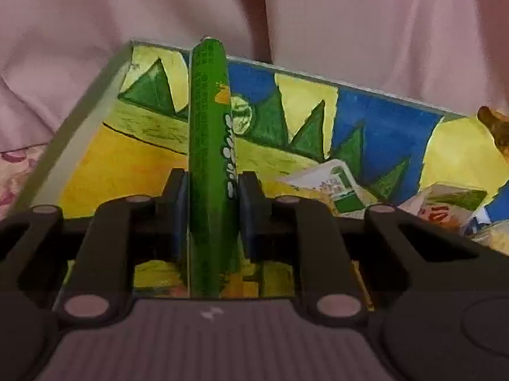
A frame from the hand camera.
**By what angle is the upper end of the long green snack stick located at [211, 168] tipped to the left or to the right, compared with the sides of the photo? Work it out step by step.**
Ends: upper [208, 38]; lower [214, 298]
Result: 1° left

